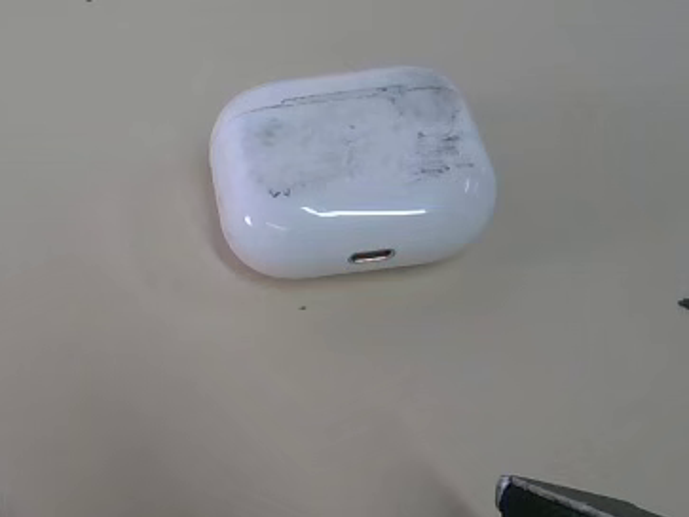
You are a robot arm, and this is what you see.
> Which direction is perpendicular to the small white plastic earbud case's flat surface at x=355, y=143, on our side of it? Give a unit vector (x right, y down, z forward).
[0.09, -0.62, -0.78]
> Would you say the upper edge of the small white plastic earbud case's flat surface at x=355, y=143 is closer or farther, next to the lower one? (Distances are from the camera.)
Farther
